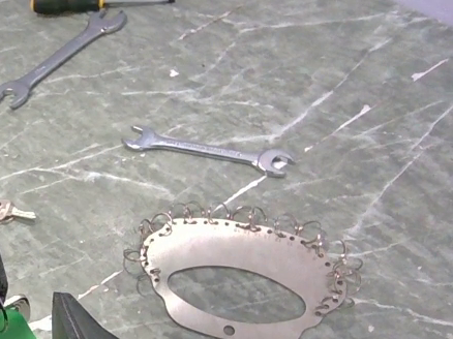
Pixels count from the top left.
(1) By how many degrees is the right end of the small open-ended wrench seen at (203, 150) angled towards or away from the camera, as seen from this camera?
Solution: 3° towards
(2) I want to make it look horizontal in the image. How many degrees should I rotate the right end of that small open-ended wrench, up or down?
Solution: Turn it 10° up
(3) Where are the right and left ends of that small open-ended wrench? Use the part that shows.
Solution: (293, 166) and (123, 135)
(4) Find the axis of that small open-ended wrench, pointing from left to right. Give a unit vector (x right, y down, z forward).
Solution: (0.97, 0.23, 0.00)
